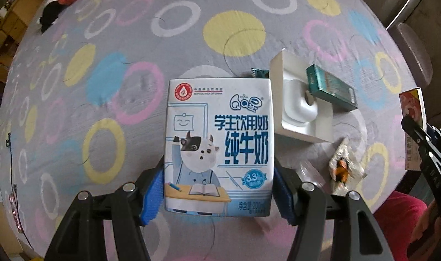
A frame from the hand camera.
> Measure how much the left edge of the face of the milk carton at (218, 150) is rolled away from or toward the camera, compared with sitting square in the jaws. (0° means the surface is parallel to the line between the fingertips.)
4° away.
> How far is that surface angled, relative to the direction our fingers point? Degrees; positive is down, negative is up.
-27
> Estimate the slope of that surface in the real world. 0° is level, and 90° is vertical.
6°.
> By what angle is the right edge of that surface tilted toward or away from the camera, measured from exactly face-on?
3° toward.
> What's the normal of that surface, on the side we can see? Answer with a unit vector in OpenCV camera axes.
[-0.04, -0.08, -1.00]
